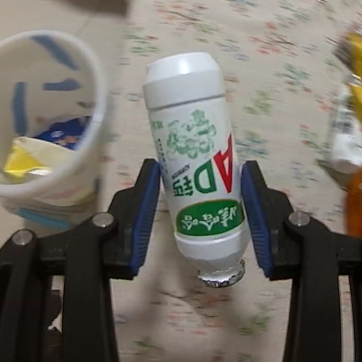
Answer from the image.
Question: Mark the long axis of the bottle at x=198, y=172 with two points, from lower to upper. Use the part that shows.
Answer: x=222, y=287 and x=176, y=54

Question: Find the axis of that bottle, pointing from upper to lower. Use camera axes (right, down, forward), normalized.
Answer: x=0.20, y=0.94, z=0.27

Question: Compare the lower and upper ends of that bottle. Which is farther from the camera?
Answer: Lower.

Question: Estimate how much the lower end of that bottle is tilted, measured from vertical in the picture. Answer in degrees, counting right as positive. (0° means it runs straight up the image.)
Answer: 11

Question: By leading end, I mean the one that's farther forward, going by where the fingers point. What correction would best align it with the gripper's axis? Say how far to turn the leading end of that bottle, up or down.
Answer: Turn it 75 deg down.

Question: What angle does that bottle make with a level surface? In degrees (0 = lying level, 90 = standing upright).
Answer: 26 deg.

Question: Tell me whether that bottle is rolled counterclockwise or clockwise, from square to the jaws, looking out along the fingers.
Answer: Counterclockwise.

